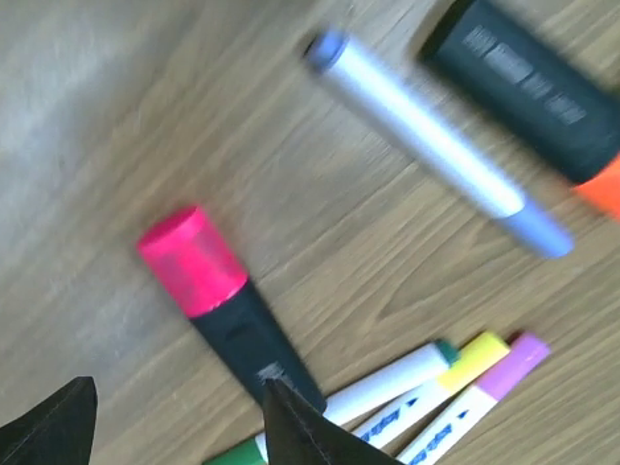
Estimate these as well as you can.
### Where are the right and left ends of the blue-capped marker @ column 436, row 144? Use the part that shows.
column 565, row 254 and column 313, row 40

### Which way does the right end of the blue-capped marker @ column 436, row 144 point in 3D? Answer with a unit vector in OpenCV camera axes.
[0.75, 0.53, 0.40]

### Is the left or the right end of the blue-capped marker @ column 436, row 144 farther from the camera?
the right end

